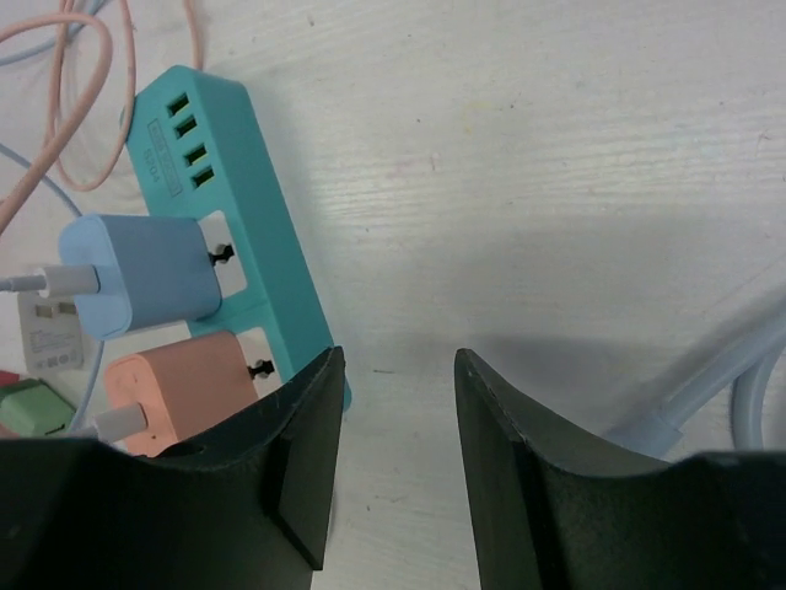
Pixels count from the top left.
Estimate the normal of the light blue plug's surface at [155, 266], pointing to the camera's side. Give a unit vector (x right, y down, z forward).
[0.85, -0.29, -0.44]

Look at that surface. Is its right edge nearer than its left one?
no

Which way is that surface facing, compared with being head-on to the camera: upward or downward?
upward

